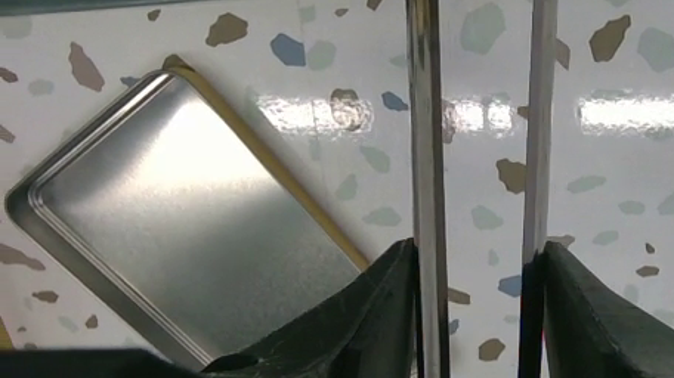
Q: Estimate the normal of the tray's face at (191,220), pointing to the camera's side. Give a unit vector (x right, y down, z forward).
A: [-0.26, 0.43, -0.86]
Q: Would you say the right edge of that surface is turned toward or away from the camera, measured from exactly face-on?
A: Toward the camera.
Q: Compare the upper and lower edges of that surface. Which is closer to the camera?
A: The upper edge.
